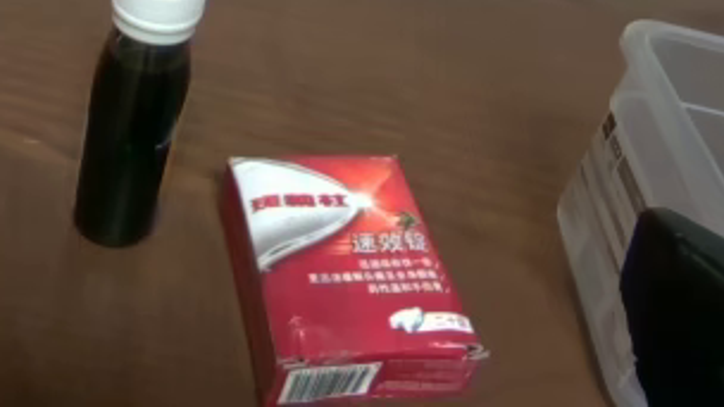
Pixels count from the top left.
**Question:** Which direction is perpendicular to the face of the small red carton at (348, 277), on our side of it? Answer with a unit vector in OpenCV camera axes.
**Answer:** x=0.25, y=-0.62, z=-0.74

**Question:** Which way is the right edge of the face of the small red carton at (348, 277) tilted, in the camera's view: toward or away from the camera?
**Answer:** Away.

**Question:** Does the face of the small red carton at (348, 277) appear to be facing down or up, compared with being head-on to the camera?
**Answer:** Up.

